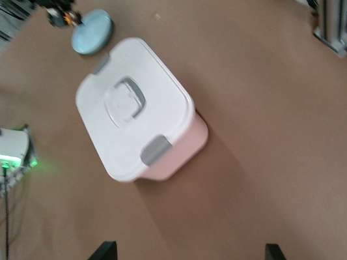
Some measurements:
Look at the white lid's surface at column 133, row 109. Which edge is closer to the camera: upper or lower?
the lower edge
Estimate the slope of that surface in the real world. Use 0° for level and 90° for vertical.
2 degrees
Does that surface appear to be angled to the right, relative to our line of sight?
no
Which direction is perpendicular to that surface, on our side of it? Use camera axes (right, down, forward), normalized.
[-0.50, -0.34, -0.80]
